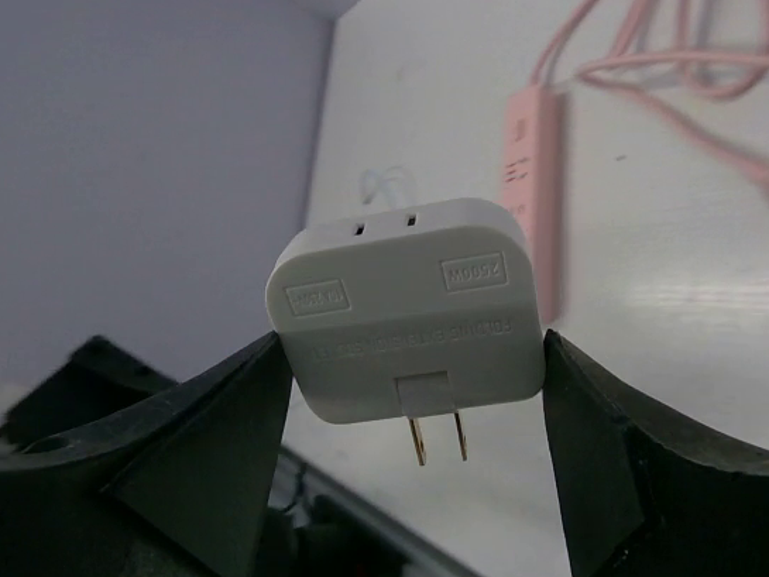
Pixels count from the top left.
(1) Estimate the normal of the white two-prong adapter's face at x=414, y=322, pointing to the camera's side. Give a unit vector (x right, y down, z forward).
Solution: (-0.12, 0.52, -0.85)
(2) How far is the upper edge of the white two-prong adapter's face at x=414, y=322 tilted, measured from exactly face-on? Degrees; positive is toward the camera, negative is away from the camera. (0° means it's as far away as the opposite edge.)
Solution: 35
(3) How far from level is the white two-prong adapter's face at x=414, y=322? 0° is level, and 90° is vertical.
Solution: 63 degrees
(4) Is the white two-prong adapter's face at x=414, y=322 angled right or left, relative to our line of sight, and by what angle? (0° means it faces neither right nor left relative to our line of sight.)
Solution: left by 5 degrees
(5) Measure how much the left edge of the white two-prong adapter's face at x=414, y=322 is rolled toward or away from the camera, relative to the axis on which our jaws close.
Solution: away from the camera by 1 degree
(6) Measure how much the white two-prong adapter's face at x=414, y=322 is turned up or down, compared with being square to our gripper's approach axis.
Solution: up by 20 degrees
